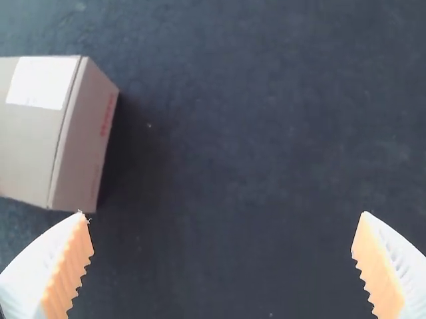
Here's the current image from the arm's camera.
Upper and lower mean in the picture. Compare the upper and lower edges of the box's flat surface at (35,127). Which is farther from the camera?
The upper edge

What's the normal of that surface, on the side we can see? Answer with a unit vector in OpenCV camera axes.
x=-0.05, y=-0.16, z=-0.99

